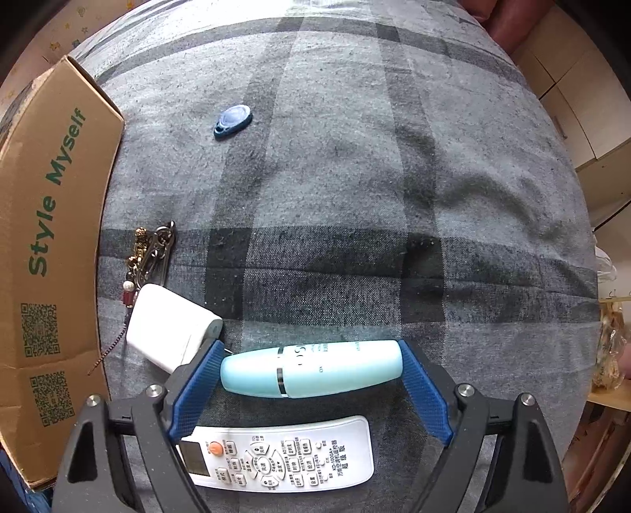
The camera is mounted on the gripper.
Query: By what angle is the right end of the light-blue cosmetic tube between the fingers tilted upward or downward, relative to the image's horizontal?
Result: Upward by 5°
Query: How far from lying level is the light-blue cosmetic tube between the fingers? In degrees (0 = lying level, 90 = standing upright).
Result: 0°
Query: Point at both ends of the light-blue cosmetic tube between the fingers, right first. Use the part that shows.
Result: <403, 359> and <219, 374>
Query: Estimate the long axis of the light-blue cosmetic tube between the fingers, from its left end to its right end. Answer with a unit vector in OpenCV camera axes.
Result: (1.00, -0.10, 0.01)
